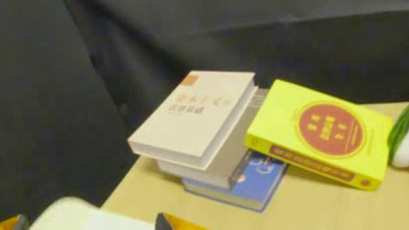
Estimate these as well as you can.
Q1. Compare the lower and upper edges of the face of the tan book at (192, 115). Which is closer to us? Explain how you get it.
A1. Normal (right, down, forward): (-0.26, -0.75, -0.61)
Result: lower

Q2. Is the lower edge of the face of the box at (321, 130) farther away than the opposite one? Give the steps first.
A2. Normal (right, down, forward): (0.03, -0.63, -0.77)
Result: no

